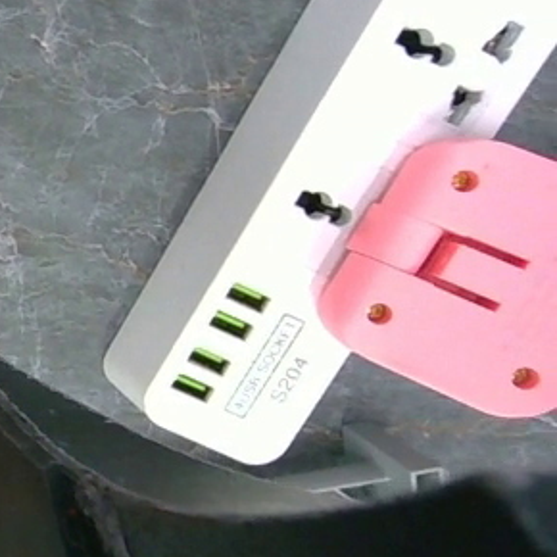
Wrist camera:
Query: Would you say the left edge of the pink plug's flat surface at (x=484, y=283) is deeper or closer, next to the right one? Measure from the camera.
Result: Closer.
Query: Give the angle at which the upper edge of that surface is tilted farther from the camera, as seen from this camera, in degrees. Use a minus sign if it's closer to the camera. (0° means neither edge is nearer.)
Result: -7
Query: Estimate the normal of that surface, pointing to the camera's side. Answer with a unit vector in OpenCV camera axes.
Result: x=0.23, y=0.12, z=-0.97
